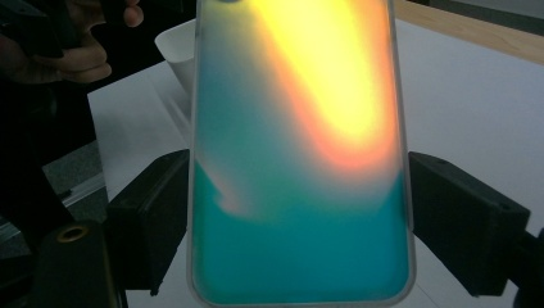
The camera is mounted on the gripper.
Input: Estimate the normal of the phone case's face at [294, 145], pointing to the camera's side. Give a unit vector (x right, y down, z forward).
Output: x=0.01, y=-0.16, z=-0.99
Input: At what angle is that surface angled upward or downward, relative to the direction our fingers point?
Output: up by 27°
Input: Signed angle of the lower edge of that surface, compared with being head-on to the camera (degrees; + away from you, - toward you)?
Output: -11
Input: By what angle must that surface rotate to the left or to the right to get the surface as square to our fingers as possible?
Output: 0°
